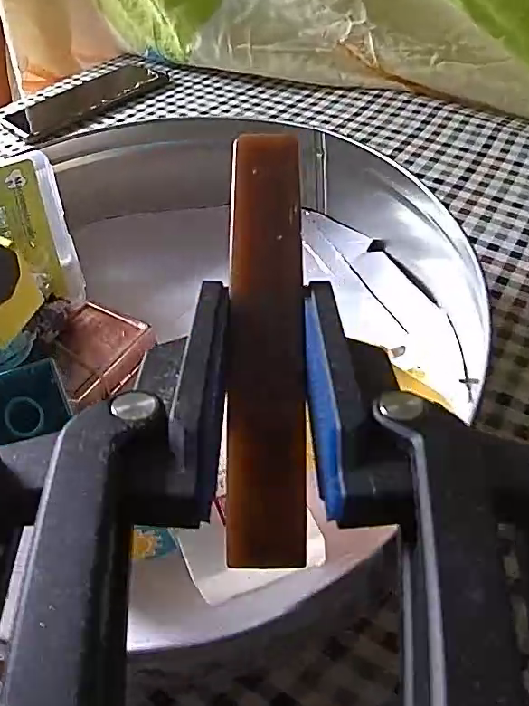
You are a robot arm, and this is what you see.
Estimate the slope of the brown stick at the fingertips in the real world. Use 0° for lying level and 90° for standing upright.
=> 33 degrees.
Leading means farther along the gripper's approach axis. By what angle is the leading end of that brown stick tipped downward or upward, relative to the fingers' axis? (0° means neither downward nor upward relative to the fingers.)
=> 48 degrees up.
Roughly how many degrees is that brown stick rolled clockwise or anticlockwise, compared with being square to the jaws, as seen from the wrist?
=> 0 degrees.
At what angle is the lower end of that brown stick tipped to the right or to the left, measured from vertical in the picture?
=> 0 degrees.
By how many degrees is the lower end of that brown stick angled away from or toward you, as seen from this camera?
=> 8 degrees toward.
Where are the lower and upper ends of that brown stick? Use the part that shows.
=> column 268, row 568 and column 266, row 134
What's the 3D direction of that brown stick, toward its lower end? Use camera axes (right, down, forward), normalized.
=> (0.00, 0.99, -0.12)
